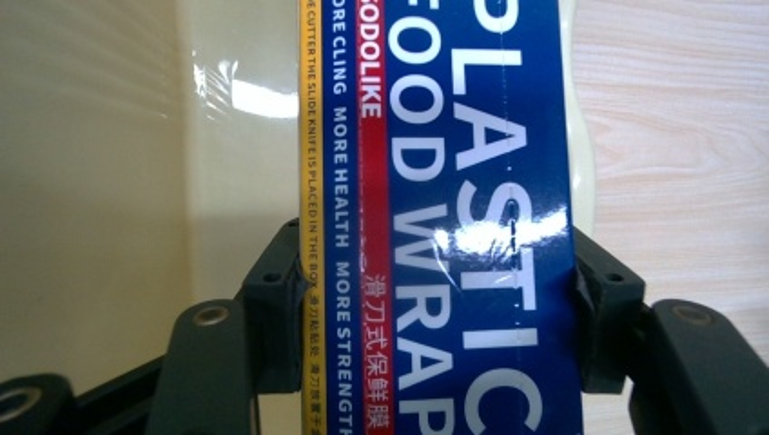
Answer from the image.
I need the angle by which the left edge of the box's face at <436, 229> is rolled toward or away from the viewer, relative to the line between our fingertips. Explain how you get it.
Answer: Normal (right, down, forward): (0.05, -0.05, -1.00)
Line between the fingertips: (1.00, 0.00, 0.00)
Result: 3 degrees toward the viewer
